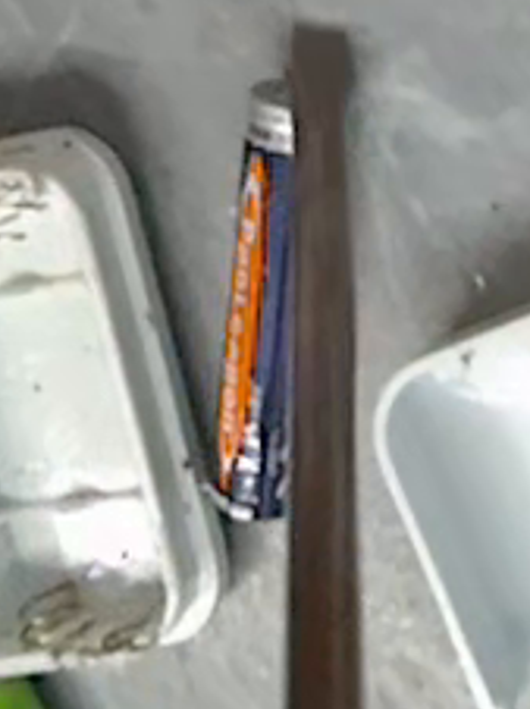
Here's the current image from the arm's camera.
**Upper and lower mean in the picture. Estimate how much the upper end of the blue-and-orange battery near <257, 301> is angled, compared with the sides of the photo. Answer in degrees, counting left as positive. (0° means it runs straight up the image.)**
-2

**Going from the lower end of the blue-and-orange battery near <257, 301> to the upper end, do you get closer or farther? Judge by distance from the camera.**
closer

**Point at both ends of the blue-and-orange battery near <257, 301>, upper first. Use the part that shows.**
<266, 88> and <248, 519>

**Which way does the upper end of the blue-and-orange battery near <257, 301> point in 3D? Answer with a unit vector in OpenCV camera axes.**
x=0.04, y=-0.93, z=-0.36

